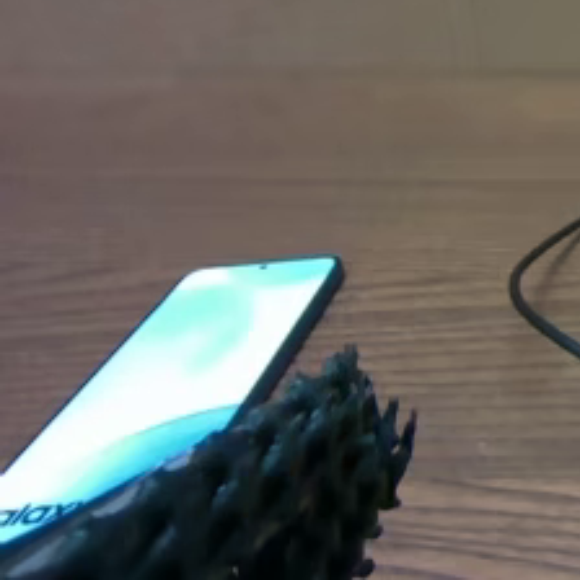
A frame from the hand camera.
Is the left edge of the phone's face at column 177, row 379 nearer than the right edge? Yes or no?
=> No
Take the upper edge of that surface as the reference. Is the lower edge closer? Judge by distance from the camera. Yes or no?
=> Yes
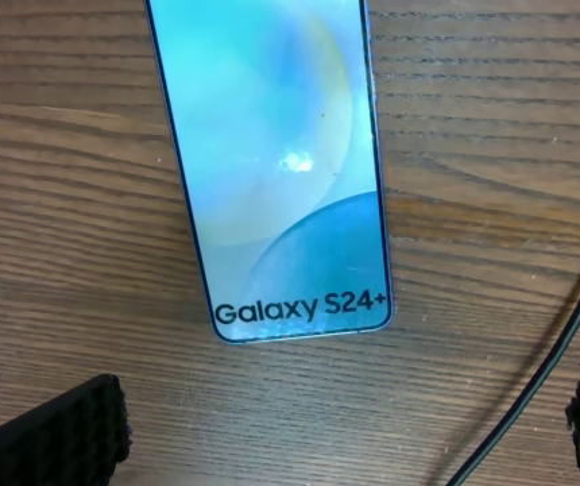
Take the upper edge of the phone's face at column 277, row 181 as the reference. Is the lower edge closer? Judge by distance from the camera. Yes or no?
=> No
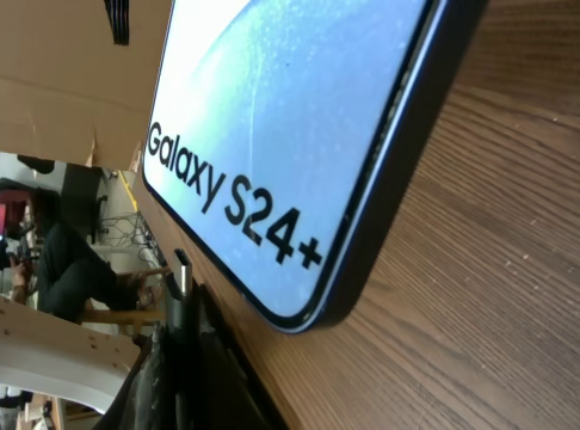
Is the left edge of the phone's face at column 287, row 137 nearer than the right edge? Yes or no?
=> No
